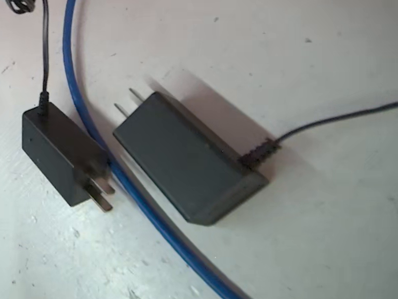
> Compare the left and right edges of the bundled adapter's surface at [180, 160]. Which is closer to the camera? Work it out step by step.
Normal (right, down, forward): (-0.35, -0.11, -0.93)
Result: Right
